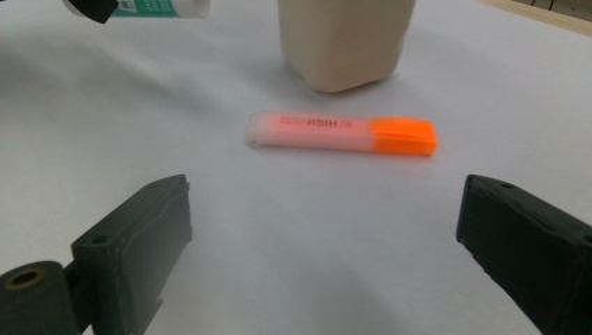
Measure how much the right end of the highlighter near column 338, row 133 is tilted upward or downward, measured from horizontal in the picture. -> 4° down
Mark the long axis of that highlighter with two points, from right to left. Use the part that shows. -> column 437, row 140 and column 247, row 127
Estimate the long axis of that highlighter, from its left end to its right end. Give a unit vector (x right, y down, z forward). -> (1.00, 0.08, -0.05)
